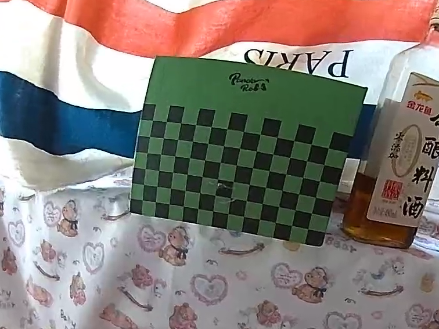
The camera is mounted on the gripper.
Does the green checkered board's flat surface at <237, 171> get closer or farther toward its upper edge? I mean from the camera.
Closer
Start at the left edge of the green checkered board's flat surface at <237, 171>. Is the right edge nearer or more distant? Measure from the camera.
Nearer
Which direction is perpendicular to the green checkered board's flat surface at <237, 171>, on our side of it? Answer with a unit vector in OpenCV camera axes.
(-0.27, 0.14, -0.95)
